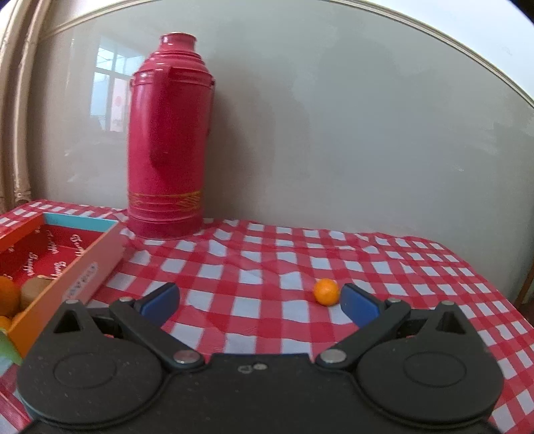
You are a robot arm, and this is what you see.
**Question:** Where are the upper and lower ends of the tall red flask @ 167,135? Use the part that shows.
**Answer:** 181,33 and 165,239

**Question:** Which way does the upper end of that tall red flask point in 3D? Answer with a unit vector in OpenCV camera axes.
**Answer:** (0.14, -0.93, -0.35)

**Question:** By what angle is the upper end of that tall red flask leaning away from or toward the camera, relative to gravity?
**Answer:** 1° toward.

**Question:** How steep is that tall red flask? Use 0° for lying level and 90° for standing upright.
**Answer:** 88°.

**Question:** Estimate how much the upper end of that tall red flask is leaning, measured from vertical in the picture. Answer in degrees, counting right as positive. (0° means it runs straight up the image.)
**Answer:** 4

